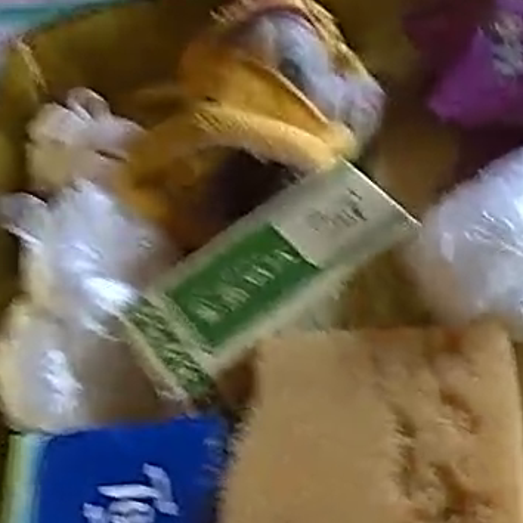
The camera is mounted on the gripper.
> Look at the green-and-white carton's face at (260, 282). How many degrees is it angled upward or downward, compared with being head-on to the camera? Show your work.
Normal (right, down, forward): [-0.24, -0.61, -0.75]
Result: Upward by 38 degrees.
